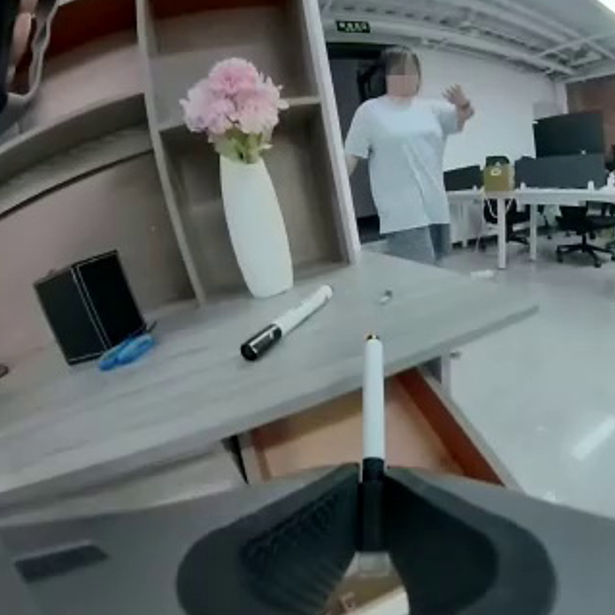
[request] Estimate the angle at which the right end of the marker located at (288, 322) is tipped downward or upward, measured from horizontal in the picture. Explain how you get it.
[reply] Ends: right (331, 290); left (243, 356)
Result: up by 37 degrees
